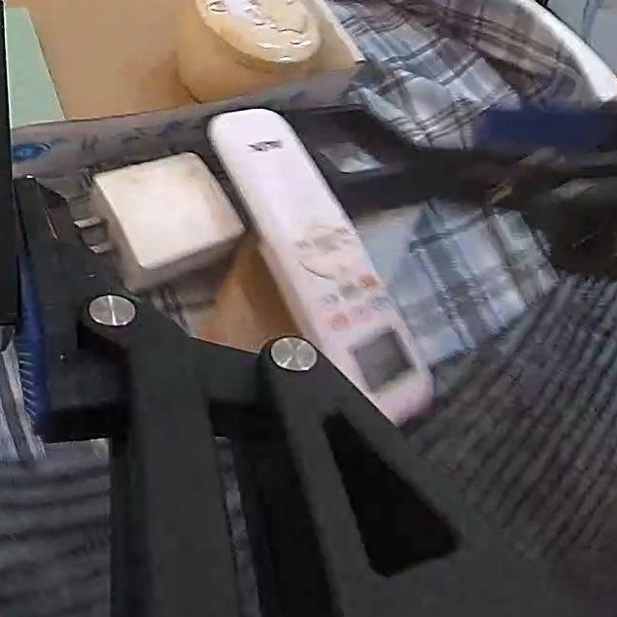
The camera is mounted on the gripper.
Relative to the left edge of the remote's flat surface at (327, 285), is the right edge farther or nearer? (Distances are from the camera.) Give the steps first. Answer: Normal (right, down, forward): x=0.48, y=-0.44, z=-0.76
Result: farther
